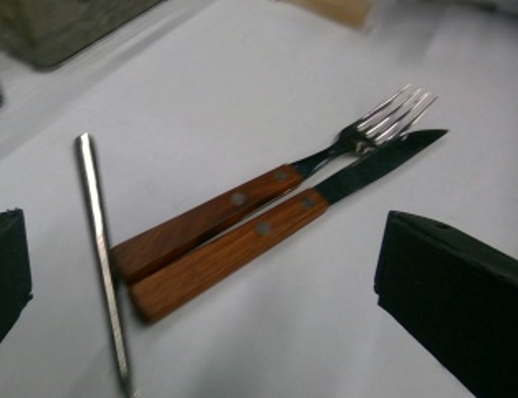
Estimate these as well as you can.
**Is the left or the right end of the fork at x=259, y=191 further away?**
the right end

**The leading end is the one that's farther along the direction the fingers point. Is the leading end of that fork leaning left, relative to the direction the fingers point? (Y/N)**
N

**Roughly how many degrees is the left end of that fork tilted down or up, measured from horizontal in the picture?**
down by 28°

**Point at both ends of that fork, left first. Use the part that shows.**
x=115, y=269 and x=434, y=96

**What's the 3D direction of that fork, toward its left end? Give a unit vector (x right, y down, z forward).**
x=-0.68, y=0.39, z=-0.62

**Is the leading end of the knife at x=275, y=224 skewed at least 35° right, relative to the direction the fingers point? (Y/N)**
Y

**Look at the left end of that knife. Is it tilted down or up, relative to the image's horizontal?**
down

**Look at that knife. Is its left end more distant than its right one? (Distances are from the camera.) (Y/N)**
N

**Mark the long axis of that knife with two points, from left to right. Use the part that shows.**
x=136, y=306 and x=441, y=126

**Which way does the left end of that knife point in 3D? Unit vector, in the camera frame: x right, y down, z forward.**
x=-0.70, y=0.38, z=-0.60

